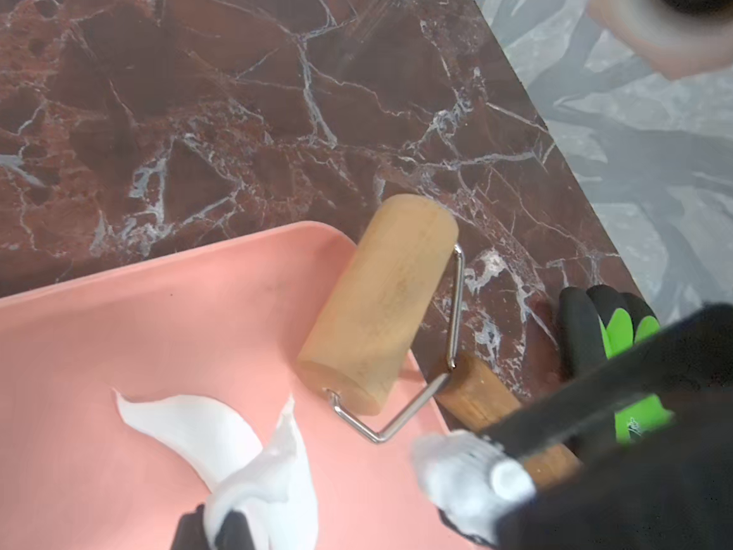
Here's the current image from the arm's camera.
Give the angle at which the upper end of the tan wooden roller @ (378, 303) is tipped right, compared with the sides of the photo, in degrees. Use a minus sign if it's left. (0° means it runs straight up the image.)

25

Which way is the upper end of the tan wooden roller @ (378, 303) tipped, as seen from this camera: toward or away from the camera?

away

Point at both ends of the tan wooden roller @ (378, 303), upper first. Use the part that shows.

(426, 198) and (333, 402)

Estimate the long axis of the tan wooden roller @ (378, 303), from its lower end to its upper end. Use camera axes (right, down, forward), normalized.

(0.36, -0.76, 0.53)

